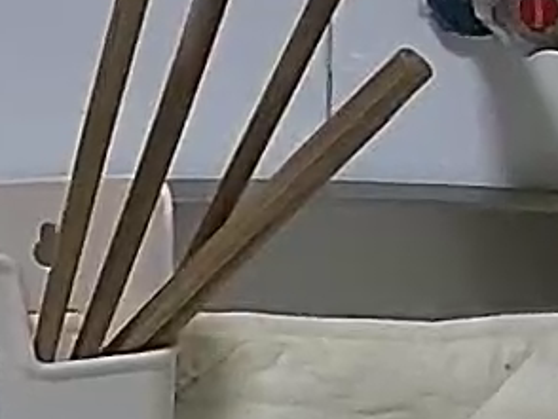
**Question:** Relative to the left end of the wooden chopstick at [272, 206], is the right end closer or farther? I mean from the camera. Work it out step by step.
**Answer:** Ends: right [421, 57]; left [121, 356]
Axis, left to right (right, down, forward): [0.60, -0.59, -0.54]
Result: Closer

